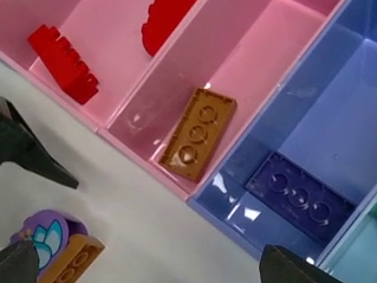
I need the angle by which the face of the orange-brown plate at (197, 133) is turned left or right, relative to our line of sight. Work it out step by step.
Normal (right, down, forward): (-0.26, -0.28, -0.92)
Result: 15° left
